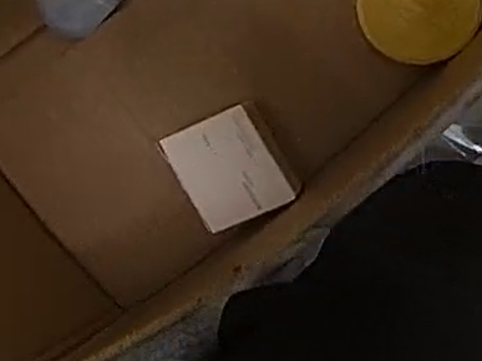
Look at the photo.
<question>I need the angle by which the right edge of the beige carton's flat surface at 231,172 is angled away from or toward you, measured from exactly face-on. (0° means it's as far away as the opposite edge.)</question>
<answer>Toward by 7 degrees</answer>
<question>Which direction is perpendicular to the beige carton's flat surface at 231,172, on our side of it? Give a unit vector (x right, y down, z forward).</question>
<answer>x=-0.11, y=0.13, z=-0.99</answer>
